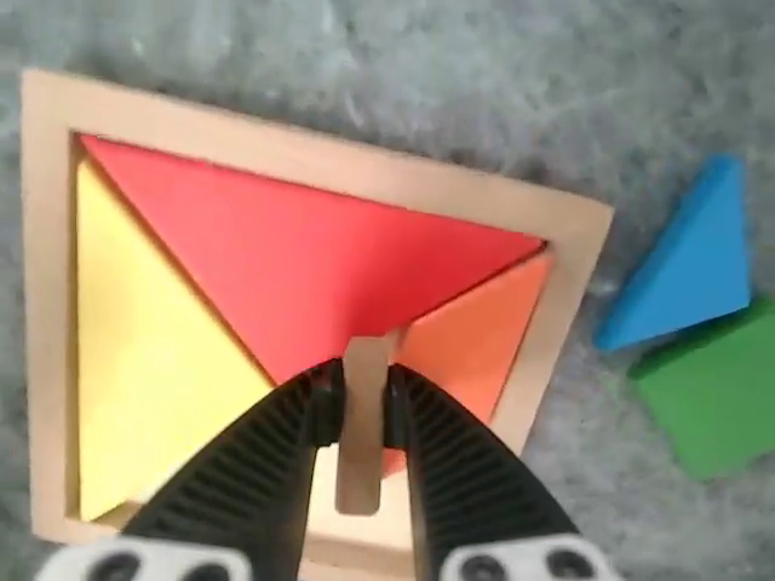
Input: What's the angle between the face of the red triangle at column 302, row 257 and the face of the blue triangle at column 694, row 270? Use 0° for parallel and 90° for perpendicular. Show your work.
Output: Normal (right, down, forward): (-0.06, 0.40, -0.91)
Other normal: (-0.04, 0.39, -0.92)
Result: 2 degrees
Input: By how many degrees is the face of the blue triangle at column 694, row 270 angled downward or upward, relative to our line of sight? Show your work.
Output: Normal (right, down, forward): (-0.04, 0.39, -0.92)
Result: Downward by 23 degrees
